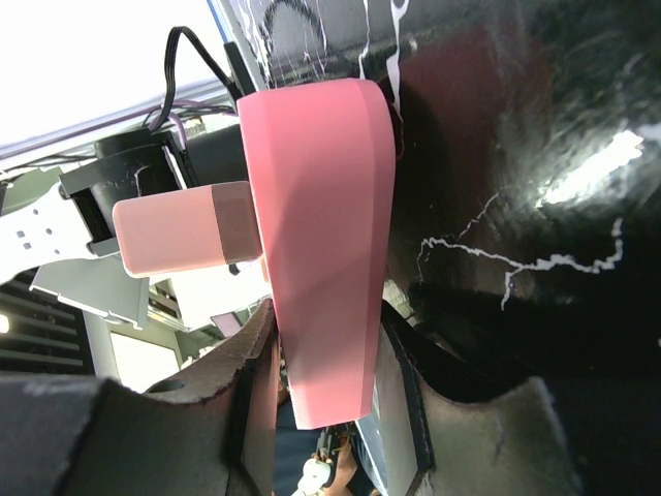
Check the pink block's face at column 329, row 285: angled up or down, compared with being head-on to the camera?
Down
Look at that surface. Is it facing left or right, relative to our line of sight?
Right
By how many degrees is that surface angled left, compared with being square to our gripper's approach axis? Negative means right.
-10
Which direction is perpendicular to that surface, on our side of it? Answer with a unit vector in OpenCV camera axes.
[0.17, 0.65, -0.74]
